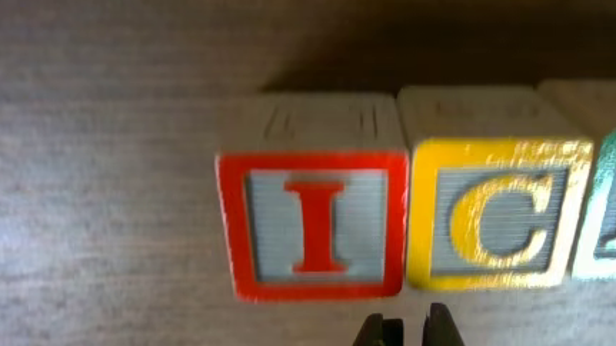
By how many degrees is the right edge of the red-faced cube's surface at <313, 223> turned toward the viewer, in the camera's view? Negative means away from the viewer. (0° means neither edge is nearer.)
6
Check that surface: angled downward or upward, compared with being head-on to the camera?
Down.
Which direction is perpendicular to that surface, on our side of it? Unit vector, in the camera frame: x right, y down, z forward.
[-0.10, 0.46, -0.88]
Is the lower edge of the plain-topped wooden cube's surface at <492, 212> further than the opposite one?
Yes.
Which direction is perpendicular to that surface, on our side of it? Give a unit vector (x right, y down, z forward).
[-0.11, 0.45, -0.89]
